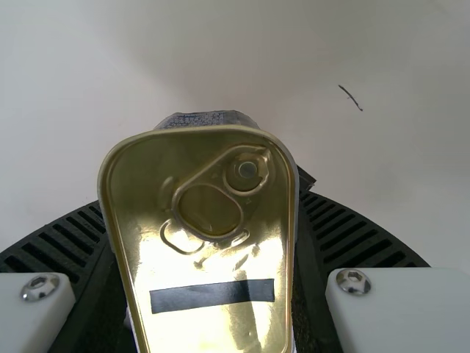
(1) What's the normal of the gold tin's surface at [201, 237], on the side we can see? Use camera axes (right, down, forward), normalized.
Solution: [0.06, 0.23, -0.97]
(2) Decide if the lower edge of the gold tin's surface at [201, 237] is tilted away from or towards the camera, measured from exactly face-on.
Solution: Away.
